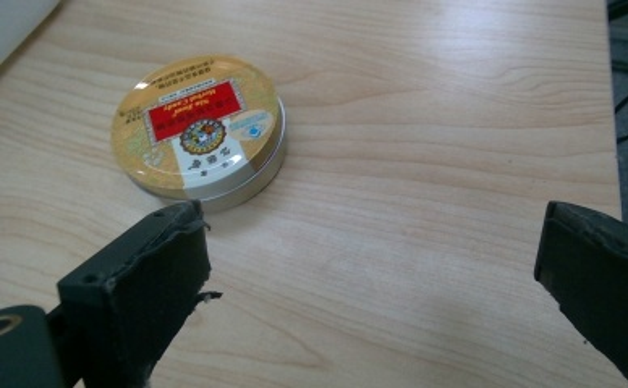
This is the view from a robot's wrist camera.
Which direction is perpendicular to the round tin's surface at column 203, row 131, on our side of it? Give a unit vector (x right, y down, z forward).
x=-0.11, y=-0.45, z=-0.89
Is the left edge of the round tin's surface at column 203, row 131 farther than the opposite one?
Yes
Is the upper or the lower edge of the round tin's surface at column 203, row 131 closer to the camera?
The lower edge
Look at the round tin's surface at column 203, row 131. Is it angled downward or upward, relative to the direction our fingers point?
Upward
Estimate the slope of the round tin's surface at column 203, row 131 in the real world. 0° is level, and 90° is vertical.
1 degree
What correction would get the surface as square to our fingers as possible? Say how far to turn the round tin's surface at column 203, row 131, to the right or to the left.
Turn it 3 degrees to the right
